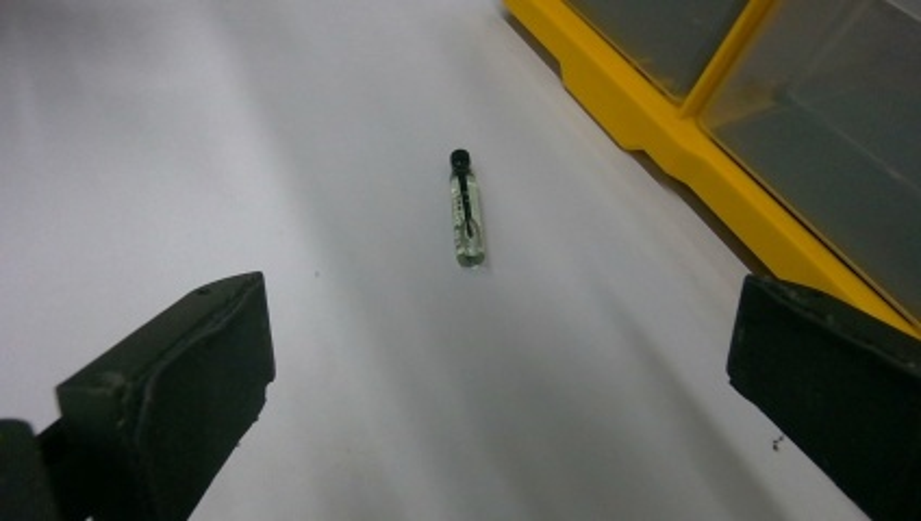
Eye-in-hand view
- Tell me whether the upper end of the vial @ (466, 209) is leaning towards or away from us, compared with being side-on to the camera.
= Away from us
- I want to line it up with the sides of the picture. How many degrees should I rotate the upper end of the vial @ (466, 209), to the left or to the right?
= Turn it 6 degrees to the right
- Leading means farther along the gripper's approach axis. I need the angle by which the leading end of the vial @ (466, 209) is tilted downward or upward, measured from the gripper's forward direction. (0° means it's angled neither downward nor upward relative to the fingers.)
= 40 degrees upward
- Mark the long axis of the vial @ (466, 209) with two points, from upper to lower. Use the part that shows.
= (460, 150) and (472, 266)
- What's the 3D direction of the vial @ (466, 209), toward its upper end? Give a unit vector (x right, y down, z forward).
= (-0.08, -0.85, 0.53)
